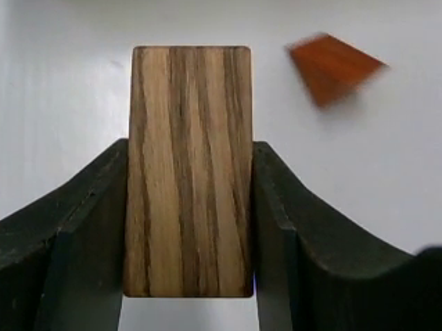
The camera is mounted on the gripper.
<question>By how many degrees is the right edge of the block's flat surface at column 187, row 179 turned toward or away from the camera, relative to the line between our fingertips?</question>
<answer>2 deg away.</answer>
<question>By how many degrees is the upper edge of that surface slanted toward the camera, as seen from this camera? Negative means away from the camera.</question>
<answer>-4</answer>
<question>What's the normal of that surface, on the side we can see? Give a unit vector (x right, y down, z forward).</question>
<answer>x=0.04, y=-0.09, z=-1.00</answer>
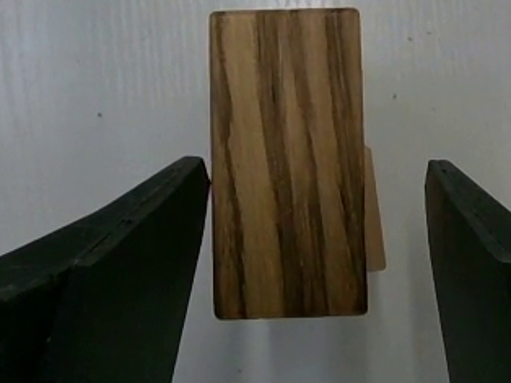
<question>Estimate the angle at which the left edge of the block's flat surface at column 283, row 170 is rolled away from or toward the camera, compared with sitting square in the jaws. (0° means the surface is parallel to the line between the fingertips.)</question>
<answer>3 deg toward.</answer>
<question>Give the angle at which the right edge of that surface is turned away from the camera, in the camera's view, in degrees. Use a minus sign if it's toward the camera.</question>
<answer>-3</answer>
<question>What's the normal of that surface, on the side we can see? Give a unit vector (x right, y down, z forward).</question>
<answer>x=-0.09, y=0.03, z=-1.00</answer>
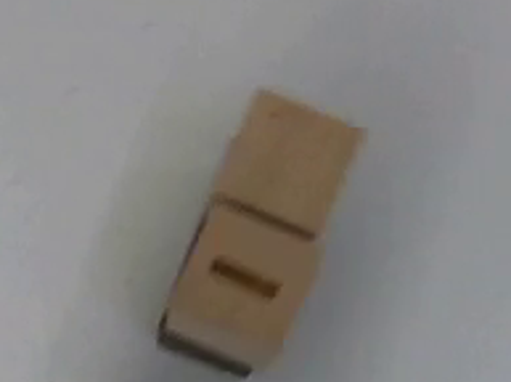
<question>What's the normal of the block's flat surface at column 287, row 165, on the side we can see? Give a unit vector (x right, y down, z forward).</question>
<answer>x=0.10, y=-0.32, z=-0.94</answer>
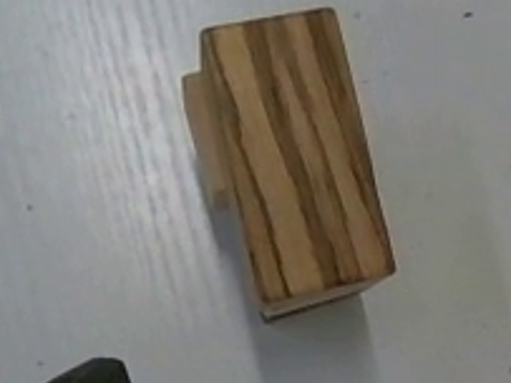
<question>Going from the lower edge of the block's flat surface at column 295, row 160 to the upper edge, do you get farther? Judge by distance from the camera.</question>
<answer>Yep.</answer>
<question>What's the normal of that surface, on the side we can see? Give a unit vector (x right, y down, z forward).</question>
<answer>x=0.02, y=-0.23, z=-0.97</answer>
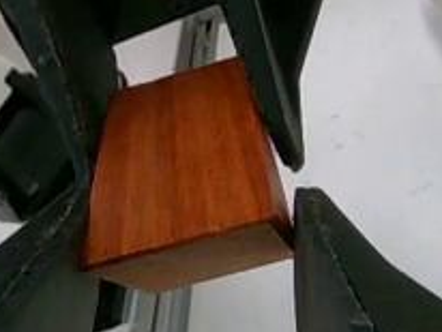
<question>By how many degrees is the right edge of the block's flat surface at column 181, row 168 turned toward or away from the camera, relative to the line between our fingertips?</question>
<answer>12 deg toward.</answer>
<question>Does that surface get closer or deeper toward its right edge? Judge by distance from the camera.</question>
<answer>Closer.</answer>
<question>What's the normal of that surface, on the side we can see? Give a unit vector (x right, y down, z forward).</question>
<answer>x=-0.22, y=-0.77, z=-0.61</answer>
